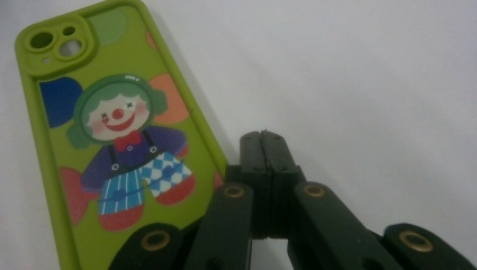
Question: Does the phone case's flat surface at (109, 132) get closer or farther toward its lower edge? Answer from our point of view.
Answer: closer

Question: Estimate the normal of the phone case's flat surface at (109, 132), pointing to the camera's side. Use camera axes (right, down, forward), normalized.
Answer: (0.00, -0.39, -0.92)

